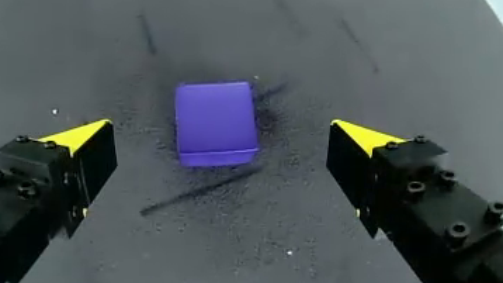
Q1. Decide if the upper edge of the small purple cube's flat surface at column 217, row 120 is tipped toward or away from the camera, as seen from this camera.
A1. Away

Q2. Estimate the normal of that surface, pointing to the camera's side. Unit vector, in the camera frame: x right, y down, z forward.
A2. x=0.12, y=-0.20, z=-0.97

